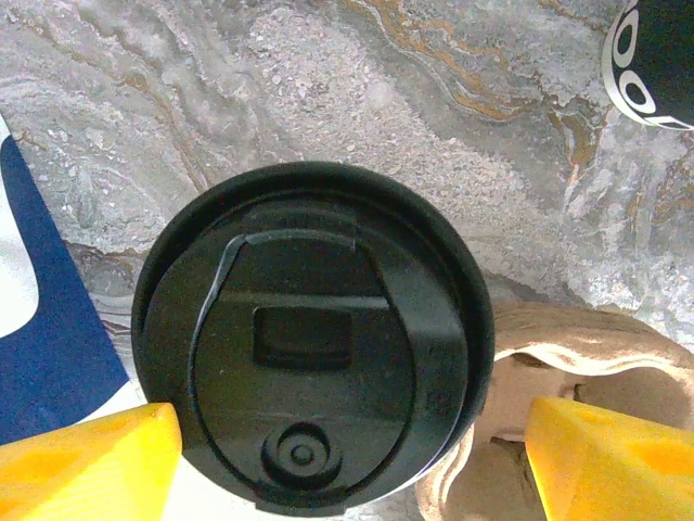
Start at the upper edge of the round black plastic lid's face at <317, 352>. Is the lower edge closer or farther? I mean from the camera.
Farther.
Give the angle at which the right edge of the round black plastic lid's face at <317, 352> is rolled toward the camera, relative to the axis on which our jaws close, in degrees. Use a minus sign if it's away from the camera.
2
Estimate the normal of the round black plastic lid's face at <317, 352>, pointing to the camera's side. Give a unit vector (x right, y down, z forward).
(-0.05, 0.20, -0.98)
